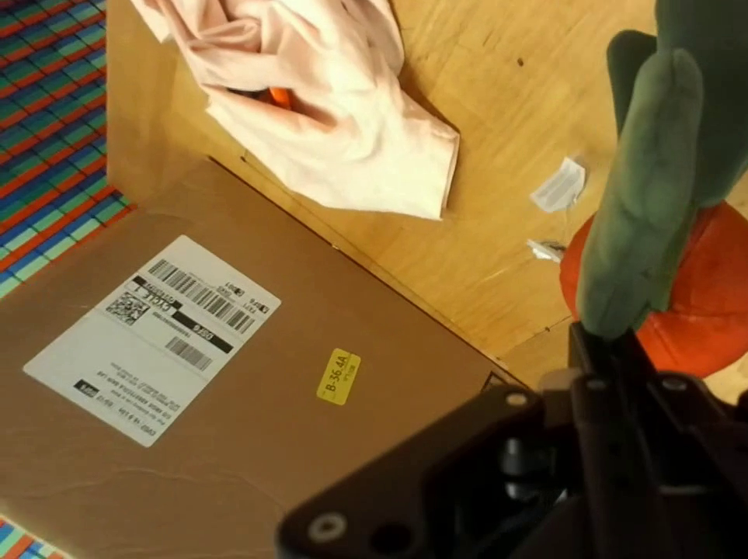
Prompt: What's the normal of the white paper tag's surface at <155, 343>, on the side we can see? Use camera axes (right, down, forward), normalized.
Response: [0.30, -0.47, -0.83]

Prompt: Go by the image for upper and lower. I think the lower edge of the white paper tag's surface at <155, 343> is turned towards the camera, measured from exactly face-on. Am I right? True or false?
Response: True.

